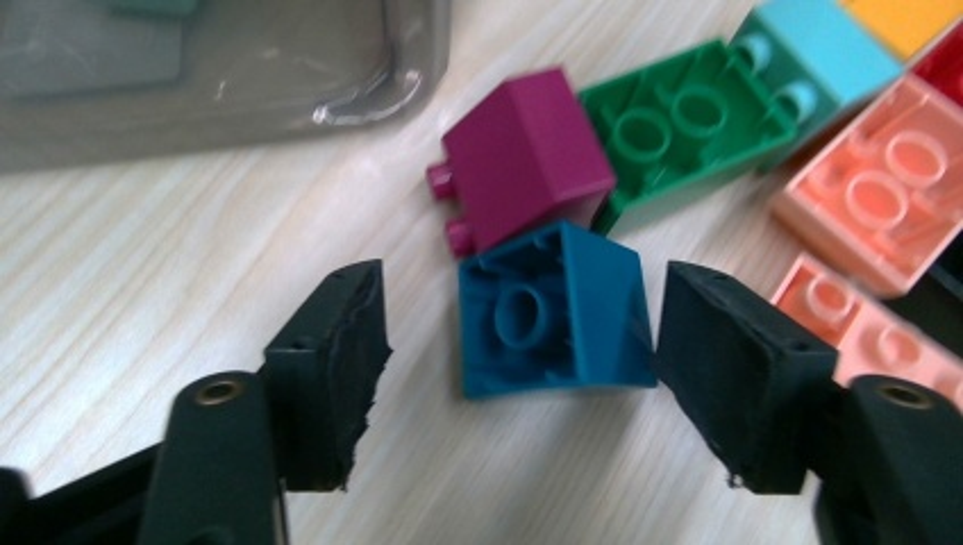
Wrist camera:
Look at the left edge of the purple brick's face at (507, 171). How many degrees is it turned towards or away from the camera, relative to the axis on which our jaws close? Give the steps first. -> Normal (right, down, forward): [-0.67, 0.01, -0.74]
Line between the fingertips: [1.00, 0.00, 0.00]
Result: 42° away
